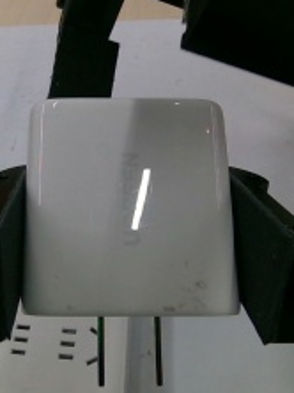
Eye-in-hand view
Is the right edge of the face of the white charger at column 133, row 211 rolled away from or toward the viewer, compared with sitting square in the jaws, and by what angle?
toward by 1 deg
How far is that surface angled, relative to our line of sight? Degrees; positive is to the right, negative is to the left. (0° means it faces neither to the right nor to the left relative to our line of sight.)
6
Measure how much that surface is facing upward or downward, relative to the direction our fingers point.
up by 29 deg
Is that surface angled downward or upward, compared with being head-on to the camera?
up
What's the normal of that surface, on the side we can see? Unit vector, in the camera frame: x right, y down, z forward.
[0.13, -0.19, -0.97]
